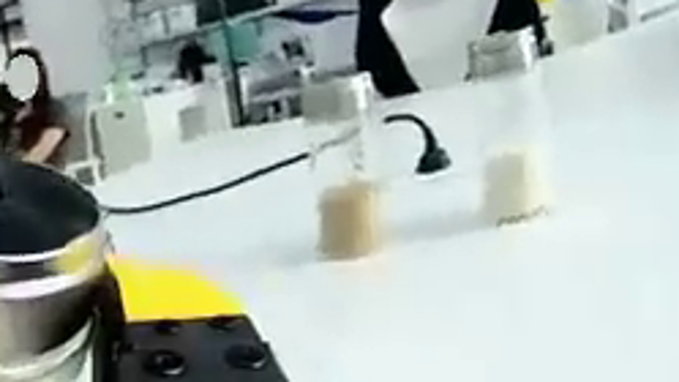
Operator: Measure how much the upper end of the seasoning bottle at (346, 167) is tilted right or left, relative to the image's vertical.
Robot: Left by 3°
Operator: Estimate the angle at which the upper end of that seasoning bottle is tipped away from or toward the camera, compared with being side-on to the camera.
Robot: Toward by 11°
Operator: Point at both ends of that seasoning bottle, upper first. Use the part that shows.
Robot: (338, 76) and (347, 259)
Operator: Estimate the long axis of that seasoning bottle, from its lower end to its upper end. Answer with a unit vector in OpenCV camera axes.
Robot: (-0.08, -0.97, -0.22)
